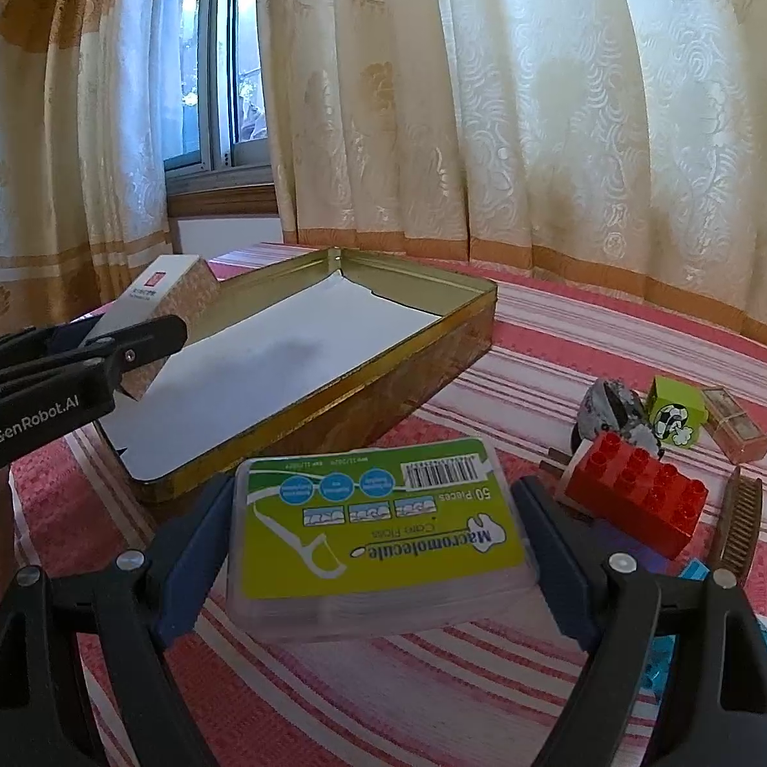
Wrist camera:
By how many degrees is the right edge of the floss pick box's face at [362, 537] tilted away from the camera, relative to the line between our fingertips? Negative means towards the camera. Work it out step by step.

Normal (right, down, forward): [0.01, -0.75, -0.67]
Line between the fingertips: [1.00, 0.00, 0.02]
Result: -1

